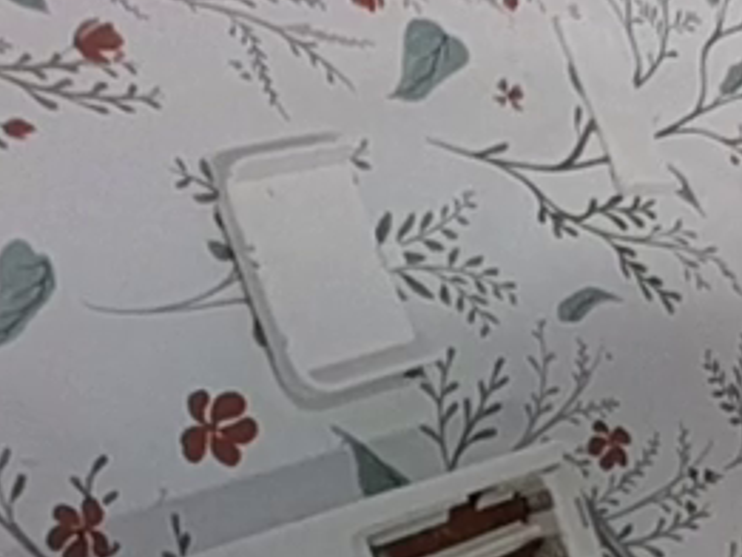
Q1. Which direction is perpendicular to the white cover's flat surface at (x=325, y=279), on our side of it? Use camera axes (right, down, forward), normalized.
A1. (0.47, -0.37, -0.80)

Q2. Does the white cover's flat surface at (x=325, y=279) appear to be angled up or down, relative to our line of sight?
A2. up

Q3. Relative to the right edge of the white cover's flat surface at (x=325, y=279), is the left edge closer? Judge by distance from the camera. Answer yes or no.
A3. yes

